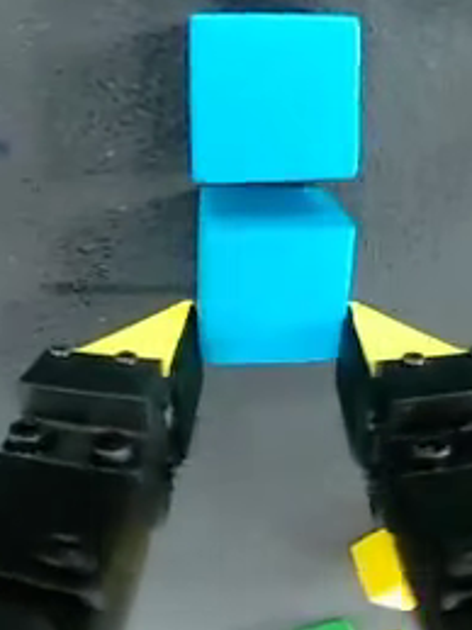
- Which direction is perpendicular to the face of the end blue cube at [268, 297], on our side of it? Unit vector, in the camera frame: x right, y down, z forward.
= x=0.05, y=0.48, z=-0.87
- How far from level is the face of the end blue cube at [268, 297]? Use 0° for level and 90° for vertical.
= 2 degrees
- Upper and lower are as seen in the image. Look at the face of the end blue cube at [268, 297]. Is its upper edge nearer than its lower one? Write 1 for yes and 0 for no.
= 1
